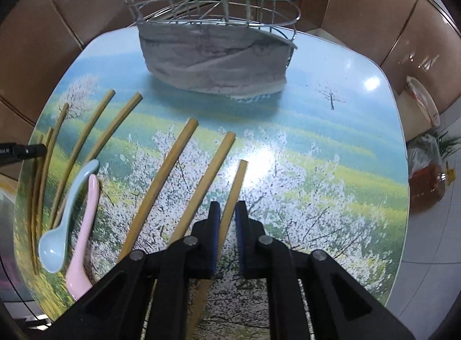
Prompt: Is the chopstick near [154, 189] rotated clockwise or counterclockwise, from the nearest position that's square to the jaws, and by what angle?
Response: 30° clockwise

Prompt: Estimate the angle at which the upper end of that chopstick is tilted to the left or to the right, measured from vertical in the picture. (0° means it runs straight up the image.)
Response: 28° to the right

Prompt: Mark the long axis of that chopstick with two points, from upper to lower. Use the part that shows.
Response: [195, 119] and [121, 261]

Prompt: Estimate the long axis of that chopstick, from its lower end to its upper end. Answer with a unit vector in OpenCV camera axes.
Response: (0.44, -0.87, 0.22)

